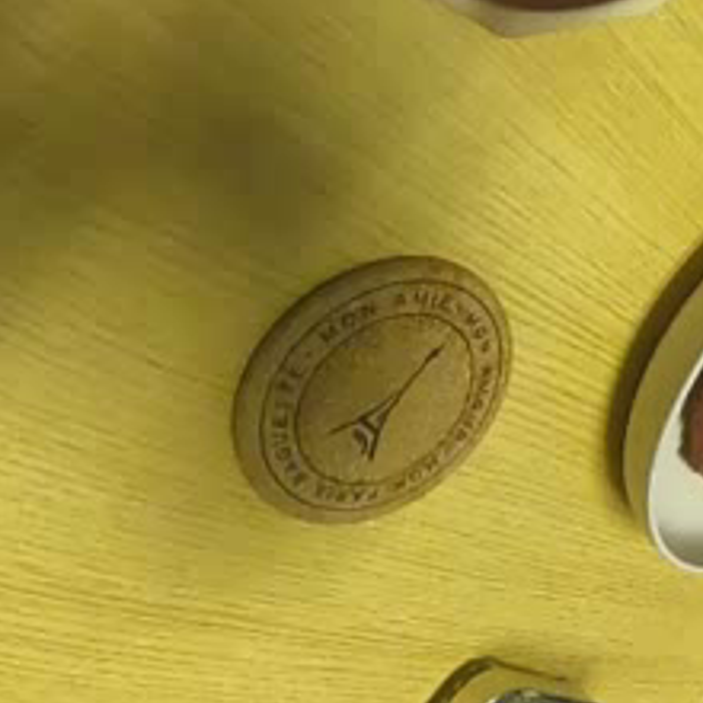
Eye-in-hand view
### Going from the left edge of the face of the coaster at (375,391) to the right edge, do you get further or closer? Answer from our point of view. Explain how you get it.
Normal (right, down, forward): (0.48, 0.47, -0.74)
Result: Further.

